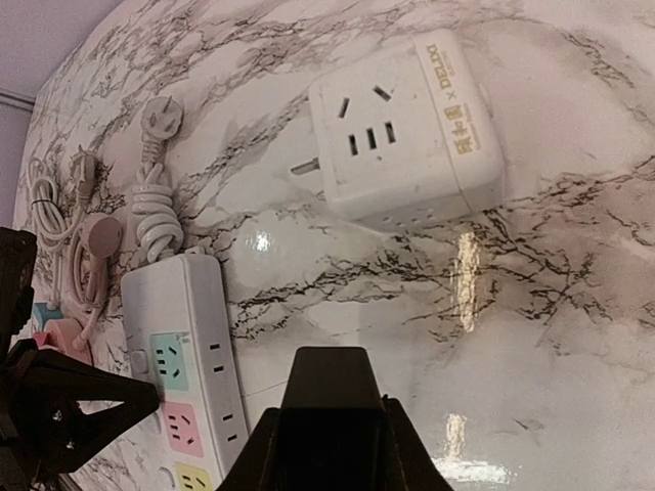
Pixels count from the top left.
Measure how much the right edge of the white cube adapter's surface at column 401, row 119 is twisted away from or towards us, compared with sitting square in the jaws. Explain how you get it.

Normal (right, down, forward): x=-0.48, y=-0.07, z=-0.88
Line between the fingertips: x=1.00, y=-0.01, z=0.02
Result: Towards by 30°.

